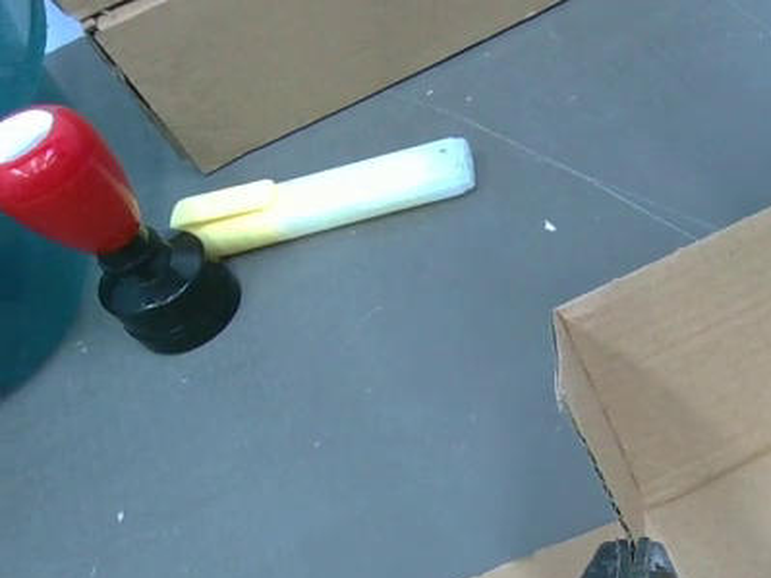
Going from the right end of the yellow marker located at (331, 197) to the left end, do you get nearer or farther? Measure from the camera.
Farther.
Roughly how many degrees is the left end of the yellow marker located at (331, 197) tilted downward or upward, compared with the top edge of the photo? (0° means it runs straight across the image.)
14° down.
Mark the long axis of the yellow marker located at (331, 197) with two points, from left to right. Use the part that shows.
(176, 237) and (473, 161)
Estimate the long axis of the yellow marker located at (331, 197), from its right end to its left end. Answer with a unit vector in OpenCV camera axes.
x=-0.92, y=0.26, z=0.28
